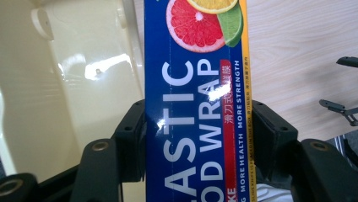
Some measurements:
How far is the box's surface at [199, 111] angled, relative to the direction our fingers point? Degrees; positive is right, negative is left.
3
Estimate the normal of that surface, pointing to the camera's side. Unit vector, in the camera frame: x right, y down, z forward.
(0.04, -0.10, -0.99)
